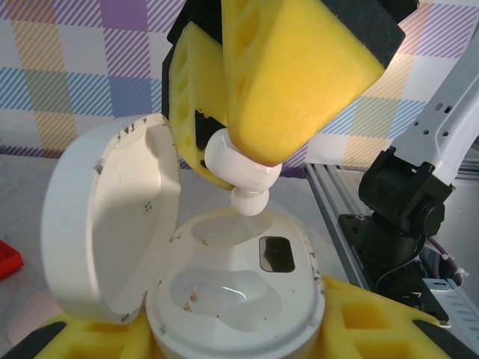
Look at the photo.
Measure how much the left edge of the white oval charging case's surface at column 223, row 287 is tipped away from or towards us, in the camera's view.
Away by 4 deg.
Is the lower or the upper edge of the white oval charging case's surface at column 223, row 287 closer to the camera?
Lower.
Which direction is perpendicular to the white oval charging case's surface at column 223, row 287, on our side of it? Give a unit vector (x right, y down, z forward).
[-0.02, -0.91, -0.41]
